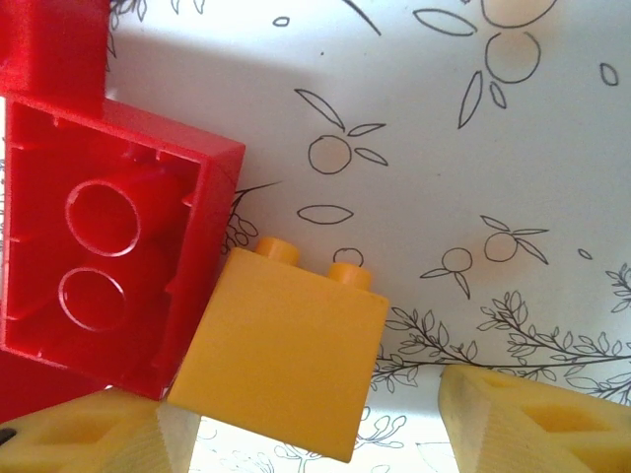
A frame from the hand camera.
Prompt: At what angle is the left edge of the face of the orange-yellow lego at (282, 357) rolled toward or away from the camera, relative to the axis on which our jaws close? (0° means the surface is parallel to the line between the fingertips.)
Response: 9 degrees toward

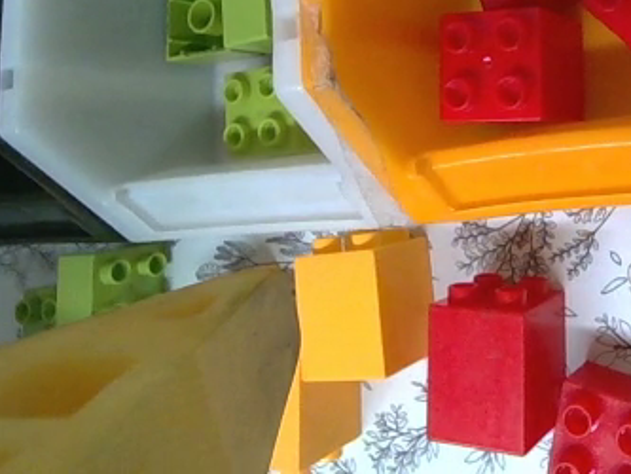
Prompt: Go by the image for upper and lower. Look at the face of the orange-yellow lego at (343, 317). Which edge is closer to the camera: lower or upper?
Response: upper

